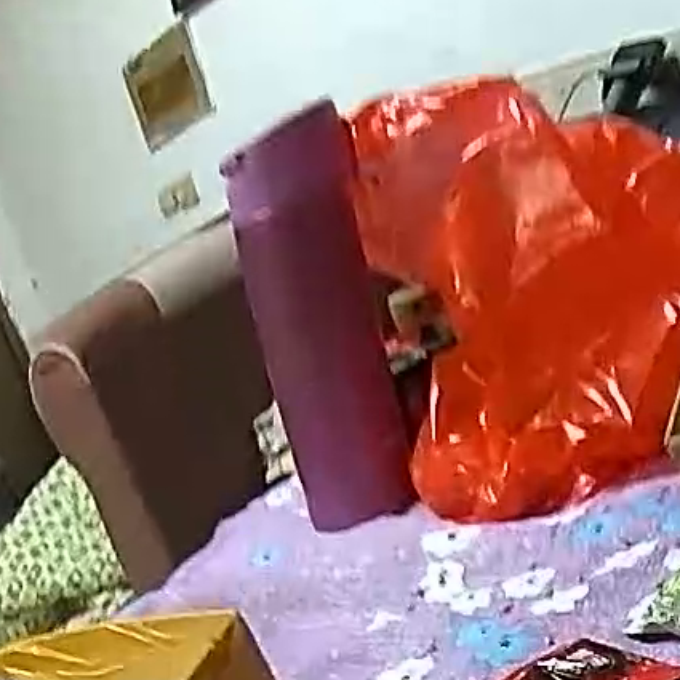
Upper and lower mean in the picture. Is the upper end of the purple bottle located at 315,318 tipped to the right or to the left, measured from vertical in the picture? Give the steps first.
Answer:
Ends: upper 277,114; lower 368,521
Result: To the left
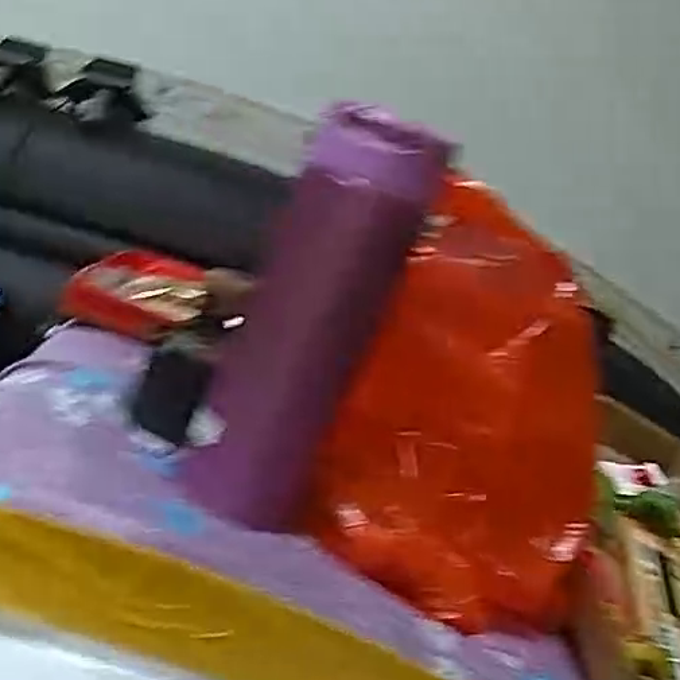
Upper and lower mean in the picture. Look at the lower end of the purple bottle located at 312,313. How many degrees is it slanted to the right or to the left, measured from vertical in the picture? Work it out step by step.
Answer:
Ends: lower 225,518; upper 389,112
Result: To the left by 22 degrees
